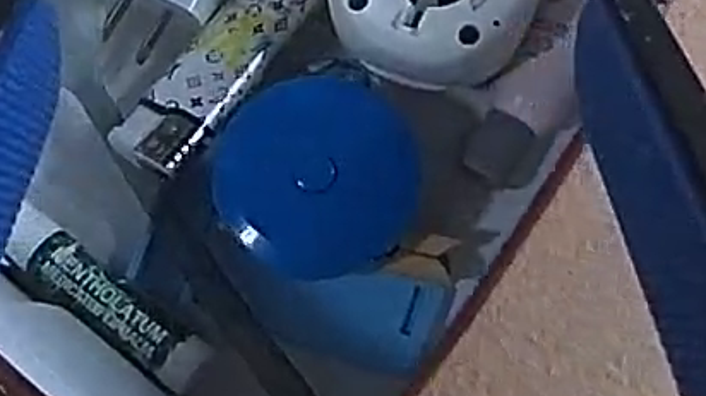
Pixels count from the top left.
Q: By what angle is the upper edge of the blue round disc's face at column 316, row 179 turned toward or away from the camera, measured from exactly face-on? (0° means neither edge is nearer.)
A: away from the camera by 11 degrees
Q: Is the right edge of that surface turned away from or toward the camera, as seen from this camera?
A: toward the camera
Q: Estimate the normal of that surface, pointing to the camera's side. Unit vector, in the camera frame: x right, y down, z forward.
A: [-0.12, -0.18, -0.98]
